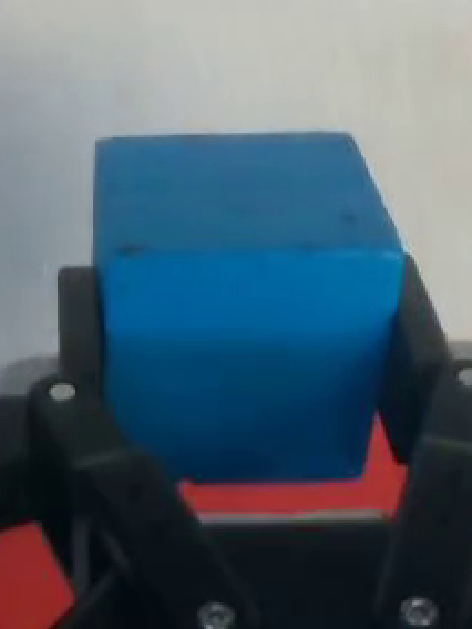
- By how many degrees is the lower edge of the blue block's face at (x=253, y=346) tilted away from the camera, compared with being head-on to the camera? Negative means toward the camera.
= 34
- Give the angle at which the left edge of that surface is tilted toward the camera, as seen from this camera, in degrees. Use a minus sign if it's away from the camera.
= 7
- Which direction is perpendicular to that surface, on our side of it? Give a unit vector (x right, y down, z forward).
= [0.09, 0.53, -0.84]
